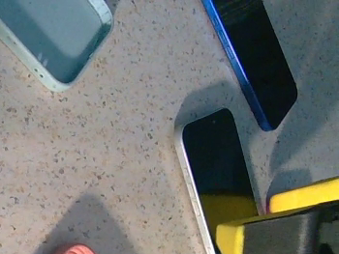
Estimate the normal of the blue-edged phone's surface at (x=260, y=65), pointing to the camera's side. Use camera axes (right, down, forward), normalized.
x=0.75, y=-0.24, z=-0.61
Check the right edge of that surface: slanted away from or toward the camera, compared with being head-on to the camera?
Away from the camera.
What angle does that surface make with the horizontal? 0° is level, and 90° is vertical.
2 degrees.
